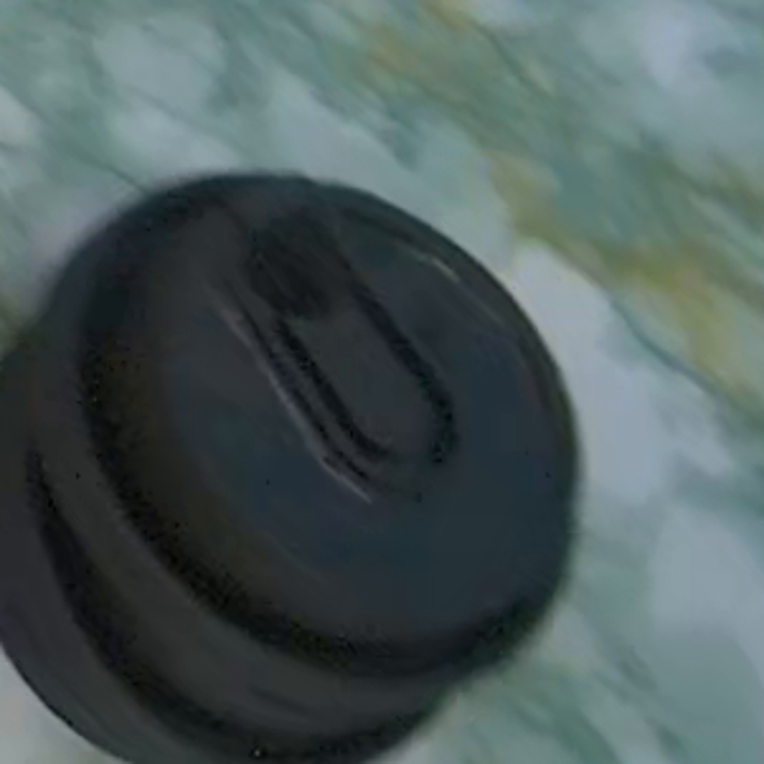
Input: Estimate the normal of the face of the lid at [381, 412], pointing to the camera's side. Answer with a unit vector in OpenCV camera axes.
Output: x=0.61, y=-0.29, z=-0.74
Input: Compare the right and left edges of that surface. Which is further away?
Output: right
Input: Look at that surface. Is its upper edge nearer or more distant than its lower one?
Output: more distant
